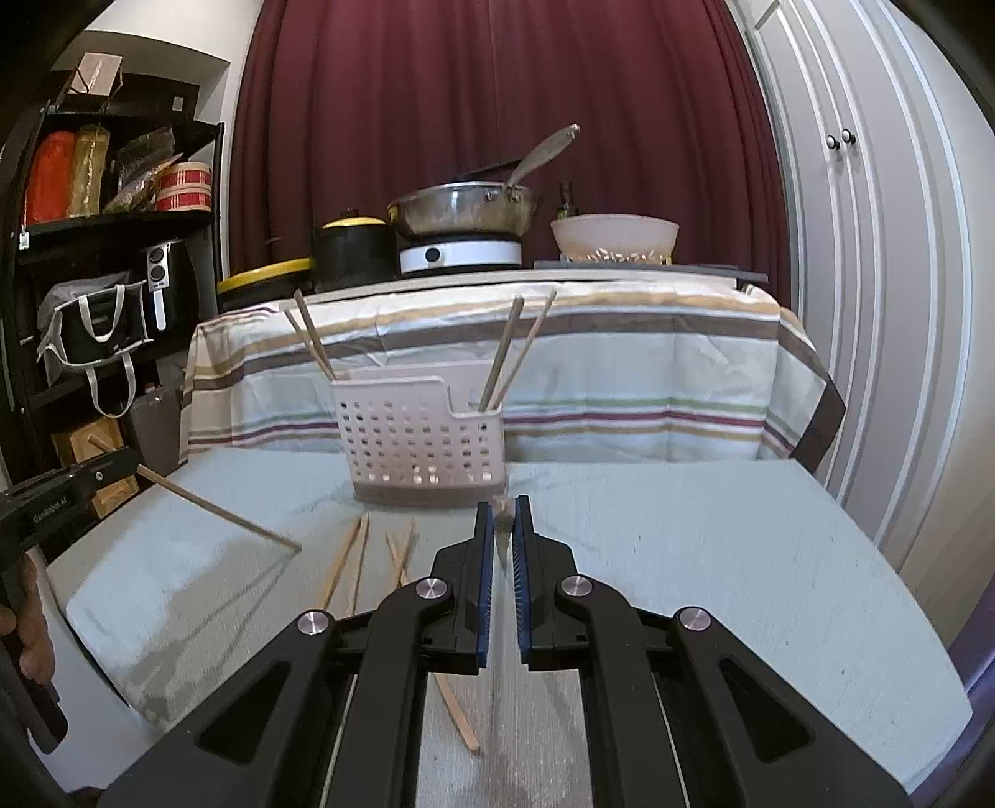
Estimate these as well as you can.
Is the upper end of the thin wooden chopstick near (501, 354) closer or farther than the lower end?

Closer.

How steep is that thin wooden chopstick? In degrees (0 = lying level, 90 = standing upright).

58°.

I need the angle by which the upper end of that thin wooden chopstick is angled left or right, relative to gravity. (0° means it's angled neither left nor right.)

Right by 20°.

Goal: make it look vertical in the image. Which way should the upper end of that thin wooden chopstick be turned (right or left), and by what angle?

Turn it left by 19°.

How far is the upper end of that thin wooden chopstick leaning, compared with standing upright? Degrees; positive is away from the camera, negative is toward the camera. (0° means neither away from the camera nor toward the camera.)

-26

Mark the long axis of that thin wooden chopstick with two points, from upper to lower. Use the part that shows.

(521, 296) and (481, 412)

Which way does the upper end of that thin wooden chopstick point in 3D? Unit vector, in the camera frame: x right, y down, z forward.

(0.26, -0.69, -0.68)

